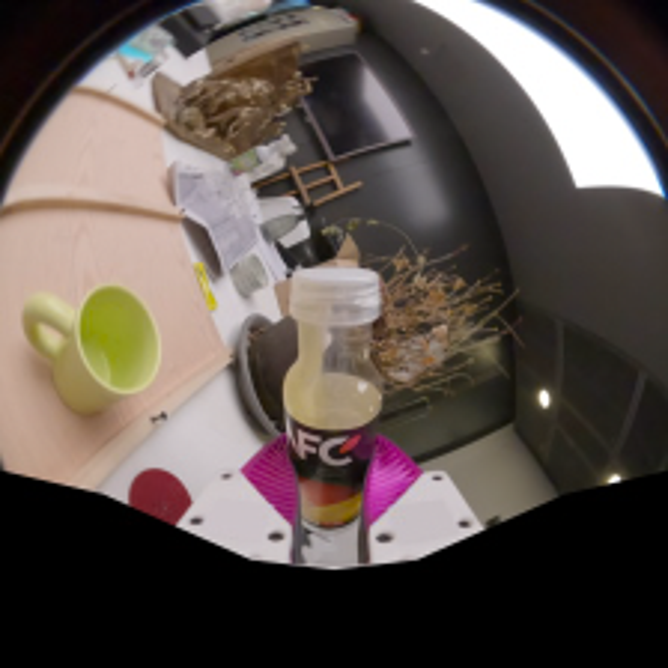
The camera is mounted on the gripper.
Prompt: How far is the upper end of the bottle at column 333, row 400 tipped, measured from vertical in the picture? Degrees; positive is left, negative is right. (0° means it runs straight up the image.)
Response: -1

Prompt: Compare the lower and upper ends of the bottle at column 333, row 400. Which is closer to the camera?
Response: the upper end

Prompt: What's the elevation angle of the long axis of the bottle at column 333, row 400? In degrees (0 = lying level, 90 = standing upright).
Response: 22°

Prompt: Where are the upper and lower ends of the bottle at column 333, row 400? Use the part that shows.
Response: column 335, row 268 and column 332, row 529

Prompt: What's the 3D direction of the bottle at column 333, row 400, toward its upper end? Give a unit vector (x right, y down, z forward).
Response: (0.01, -0.97, -0.23)

